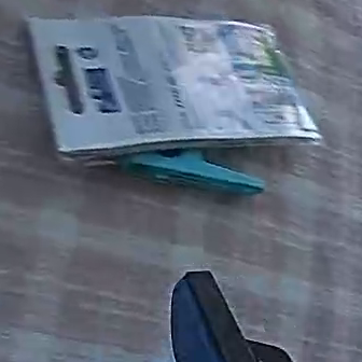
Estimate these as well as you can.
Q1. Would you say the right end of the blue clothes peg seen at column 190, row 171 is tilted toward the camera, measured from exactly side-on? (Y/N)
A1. N

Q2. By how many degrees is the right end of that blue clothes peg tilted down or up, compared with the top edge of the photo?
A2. Down by 11 degrees.

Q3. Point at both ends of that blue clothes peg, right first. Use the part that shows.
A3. column 264, row 186 and column 116, row 157

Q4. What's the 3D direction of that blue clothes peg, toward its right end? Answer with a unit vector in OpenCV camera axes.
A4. x=0.90, y=0.18, z=0.40

